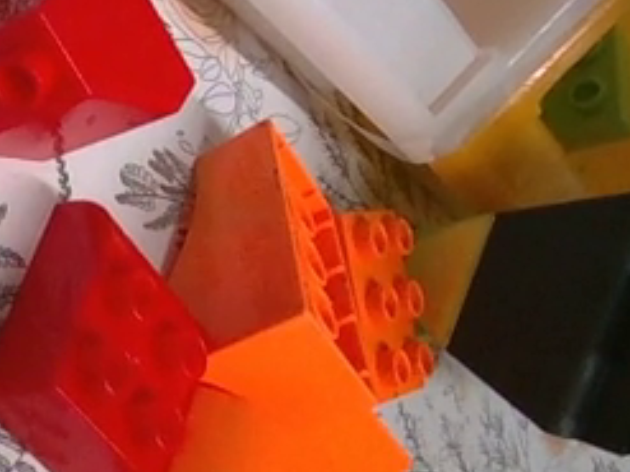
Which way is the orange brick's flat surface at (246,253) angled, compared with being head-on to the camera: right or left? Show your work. Normal (right, down, forward): x=-0.44, y=-0.65, z=-0.62
Result: left
